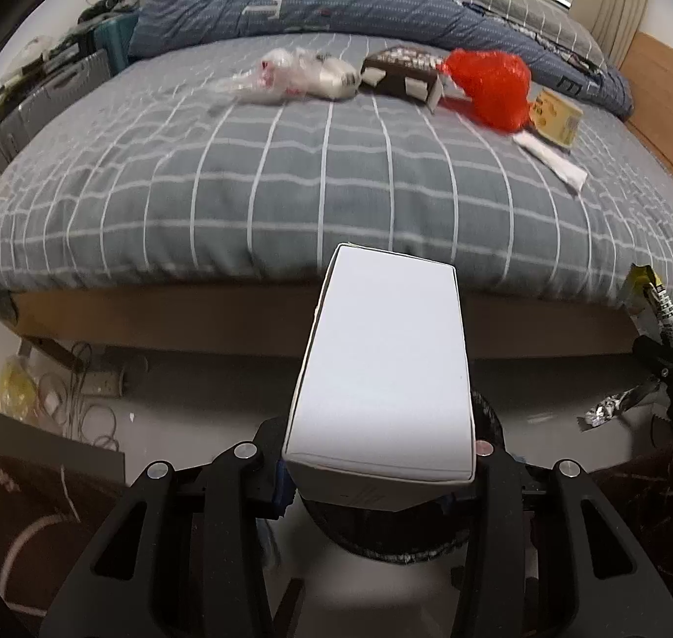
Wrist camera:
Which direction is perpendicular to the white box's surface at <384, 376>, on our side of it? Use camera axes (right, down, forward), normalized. (0.04, -0.61, -0.79)
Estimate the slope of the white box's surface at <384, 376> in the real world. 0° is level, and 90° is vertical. 10 degrees
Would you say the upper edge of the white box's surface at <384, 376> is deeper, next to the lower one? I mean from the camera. yes
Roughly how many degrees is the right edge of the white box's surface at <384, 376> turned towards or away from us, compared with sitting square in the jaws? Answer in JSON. {"direction": "away", "degrees": 6}
